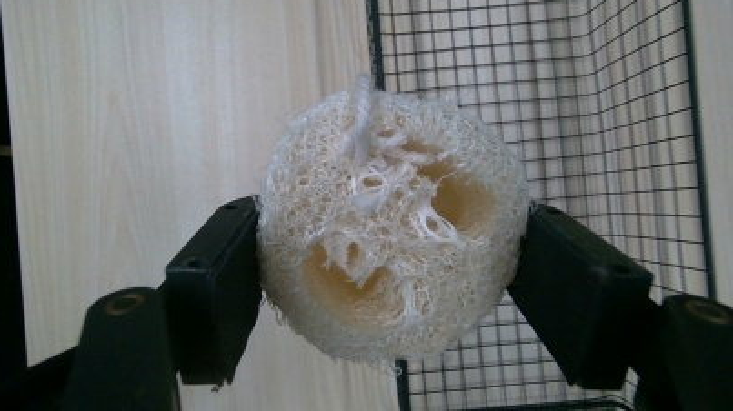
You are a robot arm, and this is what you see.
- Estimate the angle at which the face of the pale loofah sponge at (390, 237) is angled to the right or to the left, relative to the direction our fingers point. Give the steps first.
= Normal (right, down, forward): x=0.07, y=0.27, z=-0.96
Fingers: x=-0.05, y=-0.34, z=0.94
Result: right by 1°
